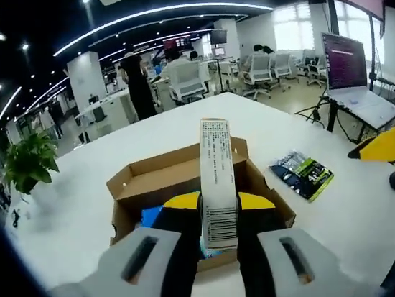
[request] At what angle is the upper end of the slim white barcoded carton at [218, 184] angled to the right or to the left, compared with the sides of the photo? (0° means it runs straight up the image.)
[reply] To the left by 4 degrees.
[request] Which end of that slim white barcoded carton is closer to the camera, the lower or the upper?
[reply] The lower end.
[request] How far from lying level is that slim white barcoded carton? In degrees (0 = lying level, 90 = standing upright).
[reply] 31 degrees.
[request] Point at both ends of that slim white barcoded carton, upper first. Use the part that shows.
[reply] [213, 118] and [222, 248]
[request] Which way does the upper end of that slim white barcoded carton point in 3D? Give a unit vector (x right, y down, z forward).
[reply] x=-0.01, y=-0.92, z=0.39
